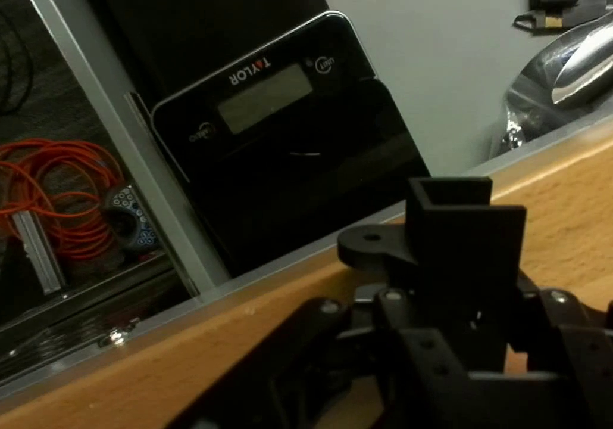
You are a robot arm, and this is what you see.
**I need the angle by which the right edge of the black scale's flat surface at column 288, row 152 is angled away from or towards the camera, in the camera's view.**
towards by 8°

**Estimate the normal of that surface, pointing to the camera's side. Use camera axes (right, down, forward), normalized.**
[-0.09, 0.10, -0.99]

